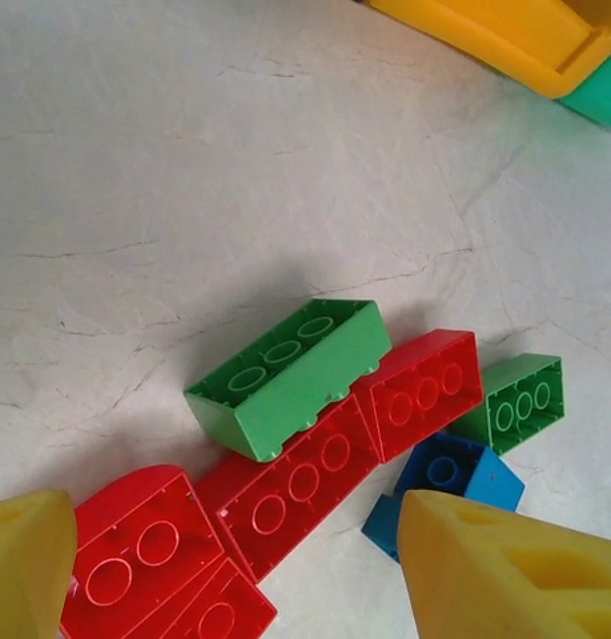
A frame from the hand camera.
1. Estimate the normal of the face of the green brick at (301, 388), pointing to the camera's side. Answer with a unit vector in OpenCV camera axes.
(0.63, 0.03, -0.78)
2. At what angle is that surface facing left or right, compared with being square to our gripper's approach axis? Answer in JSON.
{"direction": "right", "degrees": 33}
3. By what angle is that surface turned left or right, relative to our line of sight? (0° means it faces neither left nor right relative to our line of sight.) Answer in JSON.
{"direction": "right", "degrees": 39}
